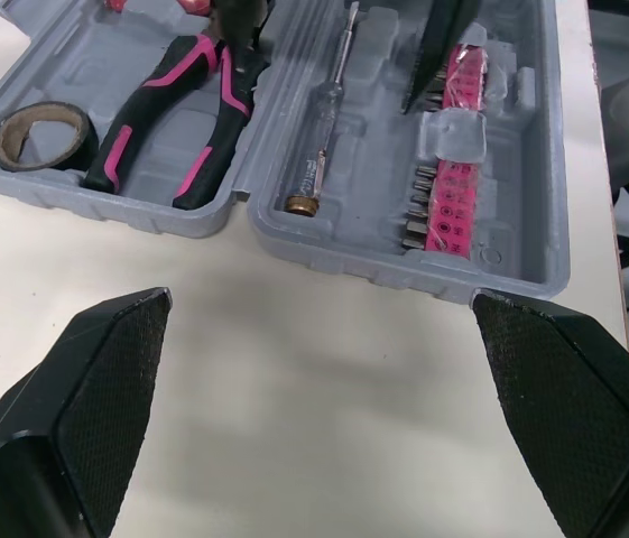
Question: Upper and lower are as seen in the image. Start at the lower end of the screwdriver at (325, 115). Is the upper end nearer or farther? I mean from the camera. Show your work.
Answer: Ends: upper (355, 1); lower (299, 215)
Axis, lower to upper (right, down, forward): (0.20, -0.88, 0.44)
Result: Farther.

